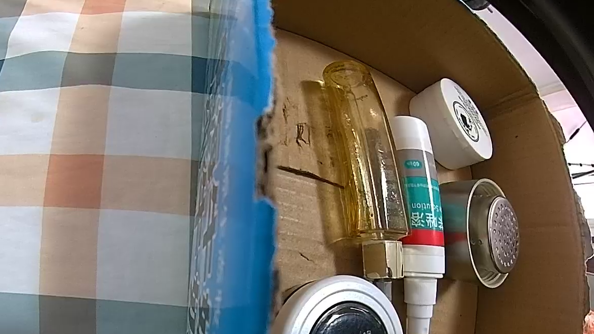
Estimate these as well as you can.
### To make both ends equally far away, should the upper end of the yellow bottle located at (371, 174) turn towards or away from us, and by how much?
turn it 26° towards us

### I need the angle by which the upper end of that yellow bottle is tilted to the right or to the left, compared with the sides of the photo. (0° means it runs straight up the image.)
10° left

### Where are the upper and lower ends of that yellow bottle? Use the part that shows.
(342, 60) and (381, 291)

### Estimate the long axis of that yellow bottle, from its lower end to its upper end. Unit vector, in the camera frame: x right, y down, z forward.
(-0.06, -0.91, 0.42)

